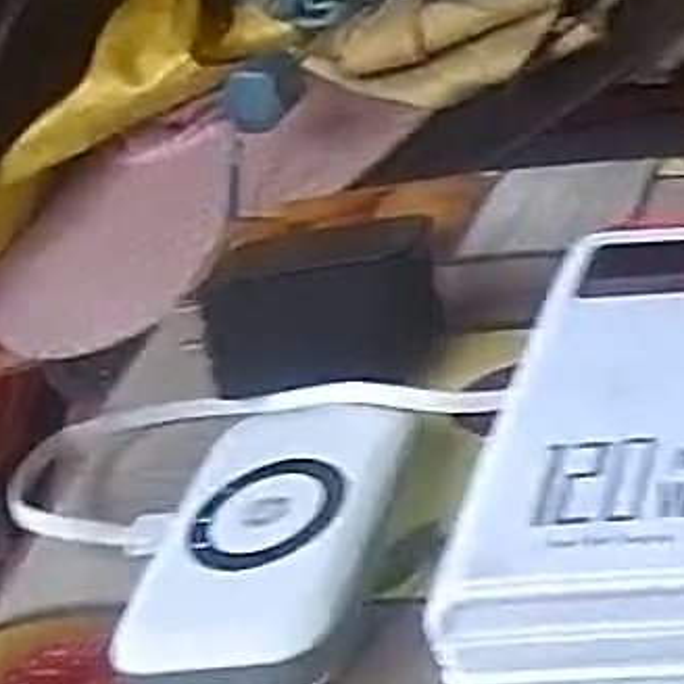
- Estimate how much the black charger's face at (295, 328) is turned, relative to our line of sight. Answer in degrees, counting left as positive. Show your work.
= Normal (right, down, forward): (-0.34, 0.09, -0.94)
Result: 22
